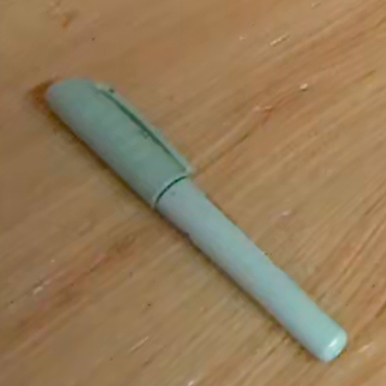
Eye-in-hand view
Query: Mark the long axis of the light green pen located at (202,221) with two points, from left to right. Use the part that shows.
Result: (60,78) and (337,355)
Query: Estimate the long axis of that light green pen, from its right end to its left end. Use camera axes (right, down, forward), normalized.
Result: x=-0.62, y=-0.66, z=0.41
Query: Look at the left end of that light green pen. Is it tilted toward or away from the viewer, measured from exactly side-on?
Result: Away
